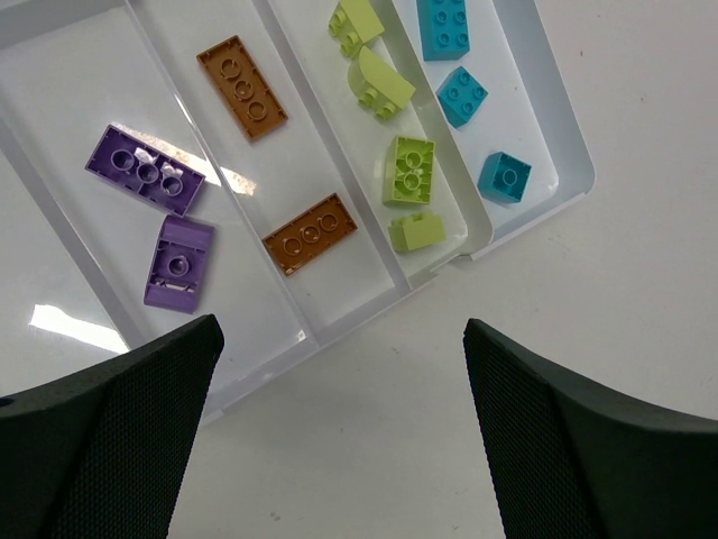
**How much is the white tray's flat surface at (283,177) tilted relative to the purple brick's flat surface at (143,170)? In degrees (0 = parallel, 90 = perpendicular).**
4°

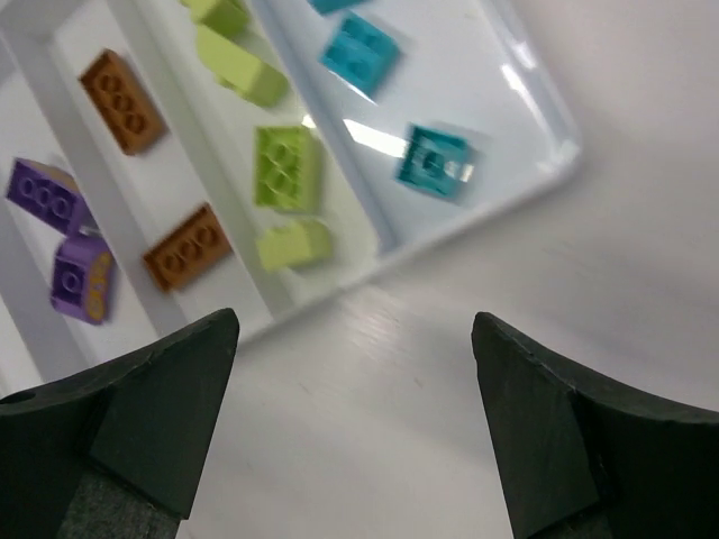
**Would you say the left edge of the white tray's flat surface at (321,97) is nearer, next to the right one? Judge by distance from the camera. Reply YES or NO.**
NO

